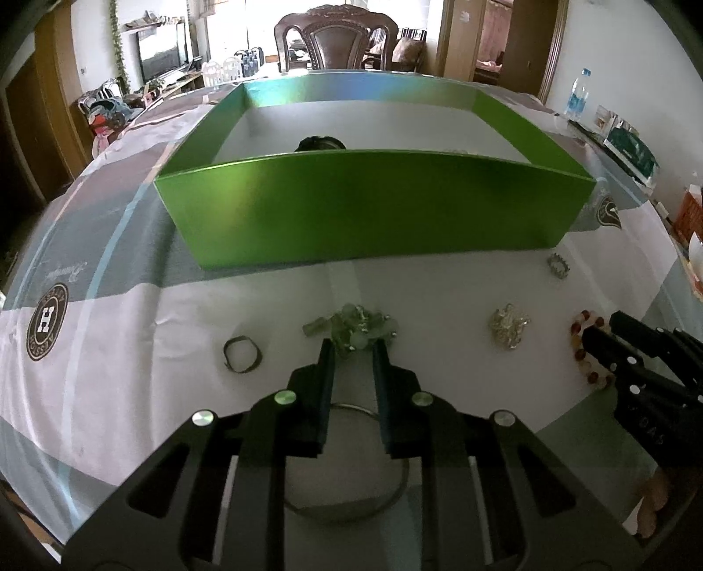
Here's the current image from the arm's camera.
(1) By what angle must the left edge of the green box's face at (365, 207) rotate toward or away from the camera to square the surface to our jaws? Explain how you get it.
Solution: Normal (right, down, forward): x=0.12, y=0.83, z=-0.55
Line between the fingertips: x=1.00, y=0.01, z=0.01
Result: Turn it 7° away from the camera.
